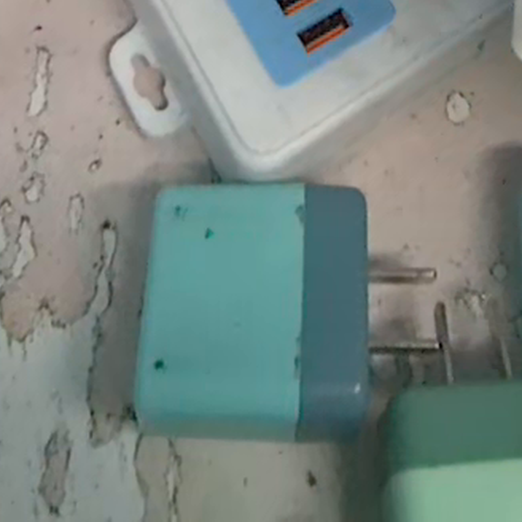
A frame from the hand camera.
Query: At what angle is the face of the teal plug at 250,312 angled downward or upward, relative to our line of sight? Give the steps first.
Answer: Normal (right, down, forward): (0.01, -0.28, -0.96)
Result: 15° up
